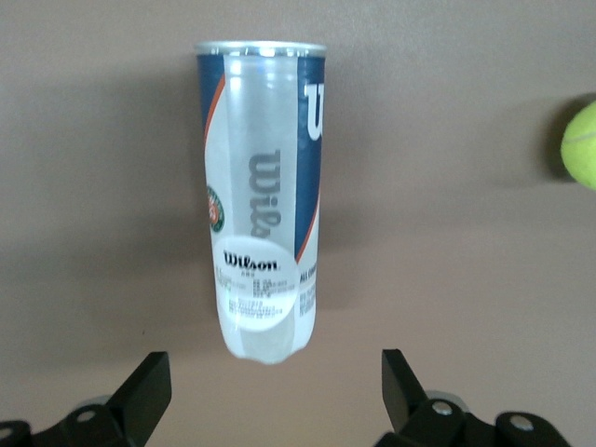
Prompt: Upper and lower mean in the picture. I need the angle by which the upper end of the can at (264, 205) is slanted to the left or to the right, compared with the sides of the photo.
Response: 0 degrees

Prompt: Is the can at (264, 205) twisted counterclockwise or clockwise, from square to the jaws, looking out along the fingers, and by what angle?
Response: CW by 3 degrees

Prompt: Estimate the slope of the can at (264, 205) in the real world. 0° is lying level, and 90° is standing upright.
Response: 0 degrees

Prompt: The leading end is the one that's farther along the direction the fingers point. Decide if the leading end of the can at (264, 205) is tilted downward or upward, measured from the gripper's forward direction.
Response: down

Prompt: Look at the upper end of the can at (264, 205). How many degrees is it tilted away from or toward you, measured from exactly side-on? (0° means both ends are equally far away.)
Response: toward by 26 degrees

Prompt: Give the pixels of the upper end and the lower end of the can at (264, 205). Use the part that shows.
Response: (265, 41) and (264, 363)

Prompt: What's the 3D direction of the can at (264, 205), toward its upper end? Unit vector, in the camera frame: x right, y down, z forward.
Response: x=0.04, y=-0.91, z=-0.40

